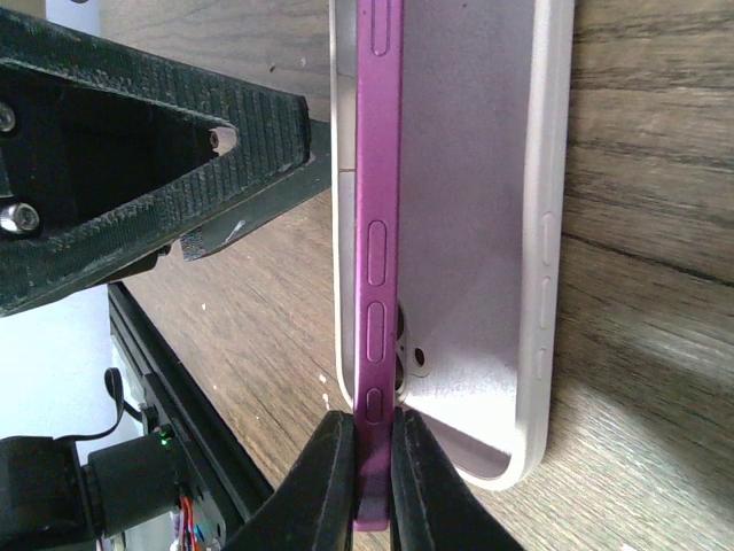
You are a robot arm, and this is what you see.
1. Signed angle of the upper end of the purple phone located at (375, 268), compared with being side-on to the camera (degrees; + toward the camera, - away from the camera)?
9
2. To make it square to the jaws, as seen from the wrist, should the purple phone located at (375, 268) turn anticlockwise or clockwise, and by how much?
0 degrees
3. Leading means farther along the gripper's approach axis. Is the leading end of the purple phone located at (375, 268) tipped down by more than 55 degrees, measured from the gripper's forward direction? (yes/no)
No
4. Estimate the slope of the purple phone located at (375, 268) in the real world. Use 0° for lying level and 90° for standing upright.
3 degrees
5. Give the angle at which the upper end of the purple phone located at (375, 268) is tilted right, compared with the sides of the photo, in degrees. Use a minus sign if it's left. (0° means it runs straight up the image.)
1
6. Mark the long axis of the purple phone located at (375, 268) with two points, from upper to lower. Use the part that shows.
(378, 0) and (372, 531)
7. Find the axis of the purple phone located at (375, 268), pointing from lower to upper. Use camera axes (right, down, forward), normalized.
(0.01, -0.99, -0.13)
